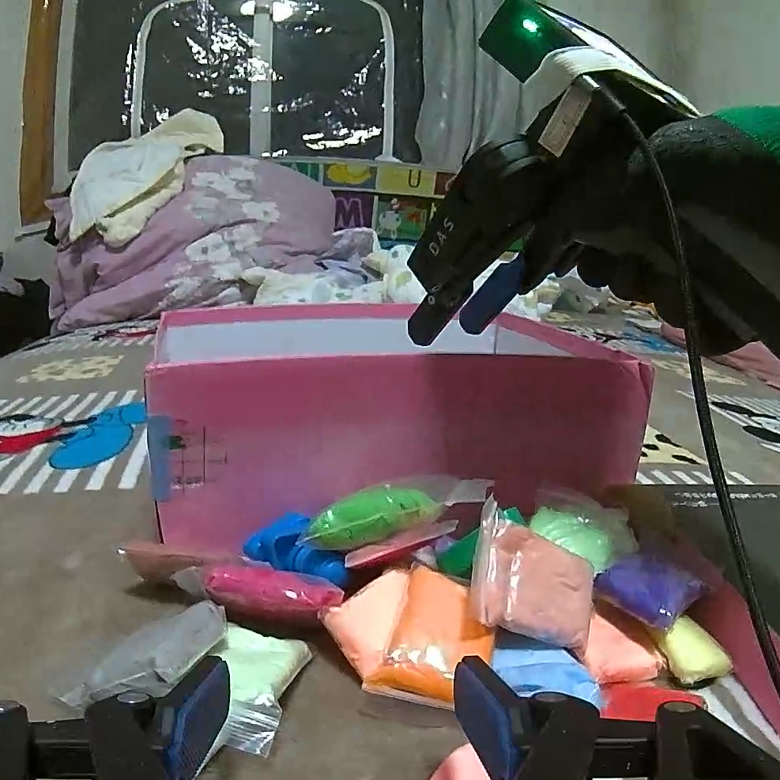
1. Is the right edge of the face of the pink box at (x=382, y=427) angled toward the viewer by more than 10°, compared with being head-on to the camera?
no
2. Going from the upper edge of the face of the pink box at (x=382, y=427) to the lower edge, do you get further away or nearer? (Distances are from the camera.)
further away
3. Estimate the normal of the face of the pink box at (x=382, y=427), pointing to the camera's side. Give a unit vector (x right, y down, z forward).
[0.31, 0.22, -0.92]
